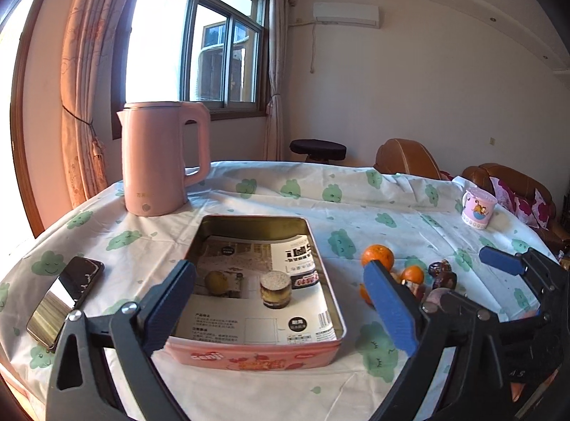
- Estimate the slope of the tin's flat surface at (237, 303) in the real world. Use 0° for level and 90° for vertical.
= 1 degree.
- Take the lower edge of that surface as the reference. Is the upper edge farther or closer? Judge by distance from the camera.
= Farther.
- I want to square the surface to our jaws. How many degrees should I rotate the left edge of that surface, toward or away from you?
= Turn it away from me by 2 degrees.
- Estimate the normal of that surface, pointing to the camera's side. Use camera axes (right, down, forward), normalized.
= x=0.07, y=-0.89, z=-0.46
